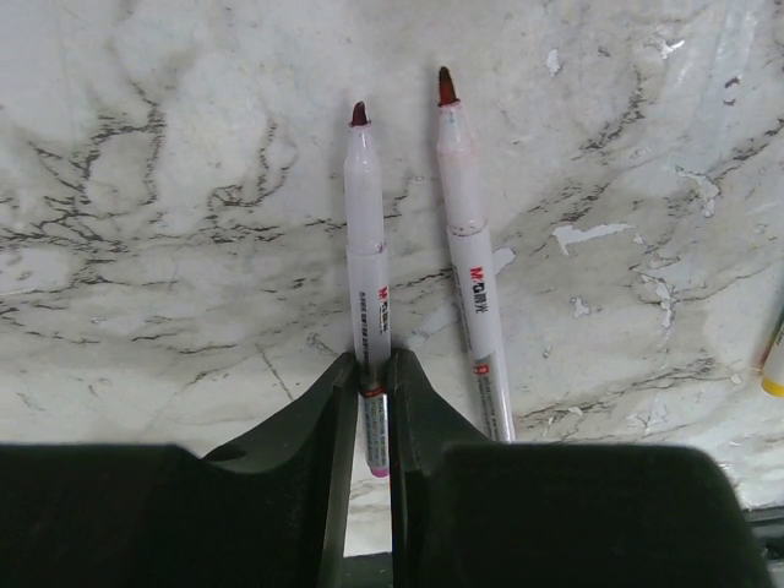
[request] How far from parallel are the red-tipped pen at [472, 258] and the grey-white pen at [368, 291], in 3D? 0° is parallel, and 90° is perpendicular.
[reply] 13°
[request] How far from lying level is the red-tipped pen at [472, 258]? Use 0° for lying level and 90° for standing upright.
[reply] 2°
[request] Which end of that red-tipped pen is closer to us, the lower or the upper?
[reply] upper
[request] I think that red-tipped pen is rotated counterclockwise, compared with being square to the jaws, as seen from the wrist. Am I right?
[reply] yes
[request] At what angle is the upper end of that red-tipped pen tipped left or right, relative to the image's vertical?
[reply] left by 9°
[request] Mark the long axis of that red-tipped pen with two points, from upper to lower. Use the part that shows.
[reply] [441, 67] and [502, 442]
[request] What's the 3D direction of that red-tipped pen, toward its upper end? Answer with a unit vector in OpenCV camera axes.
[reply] (-0.23, -0.77, -0.60)
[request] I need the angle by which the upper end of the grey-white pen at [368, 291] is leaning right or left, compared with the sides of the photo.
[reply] left by 3°
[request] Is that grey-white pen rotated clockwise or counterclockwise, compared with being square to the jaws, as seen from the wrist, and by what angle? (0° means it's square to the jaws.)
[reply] counterclockwise by 1°
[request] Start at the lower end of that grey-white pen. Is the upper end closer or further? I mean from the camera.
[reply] closer
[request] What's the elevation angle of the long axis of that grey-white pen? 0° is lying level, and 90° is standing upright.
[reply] 3°
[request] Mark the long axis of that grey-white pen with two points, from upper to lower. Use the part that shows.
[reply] [358, 102] and [379, 477]
